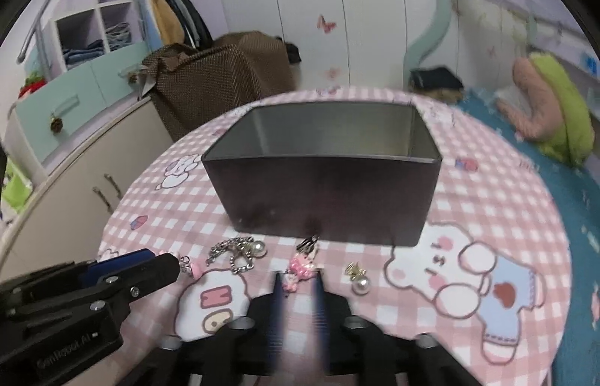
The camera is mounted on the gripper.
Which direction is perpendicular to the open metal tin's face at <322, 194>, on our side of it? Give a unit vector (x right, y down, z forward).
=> x=-0.23, y=0.64, z=-0.73
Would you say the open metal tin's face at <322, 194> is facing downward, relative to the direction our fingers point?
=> yep
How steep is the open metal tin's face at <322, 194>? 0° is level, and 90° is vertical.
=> 89 degrees
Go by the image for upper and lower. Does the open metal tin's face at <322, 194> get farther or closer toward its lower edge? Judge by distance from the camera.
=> farther
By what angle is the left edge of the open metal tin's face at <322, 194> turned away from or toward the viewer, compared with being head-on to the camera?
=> away by 12 degrees
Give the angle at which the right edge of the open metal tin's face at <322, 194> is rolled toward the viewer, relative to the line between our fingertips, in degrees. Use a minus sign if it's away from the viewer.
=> 14
